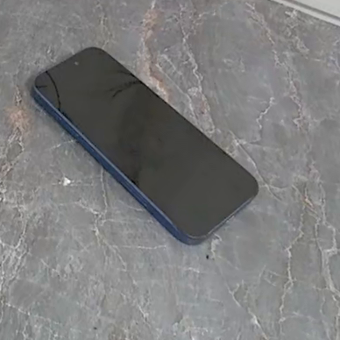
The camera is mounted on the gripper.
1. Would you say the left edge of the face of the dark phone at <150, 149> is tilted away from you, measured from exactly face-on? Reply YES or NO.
NO
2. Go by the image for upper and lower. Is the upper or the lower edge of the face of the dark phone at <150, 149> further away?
The upper edge
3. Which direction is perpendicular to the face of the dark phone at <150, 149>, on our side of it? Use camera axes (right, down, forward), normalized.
[0.32, -0.60, -0.74]
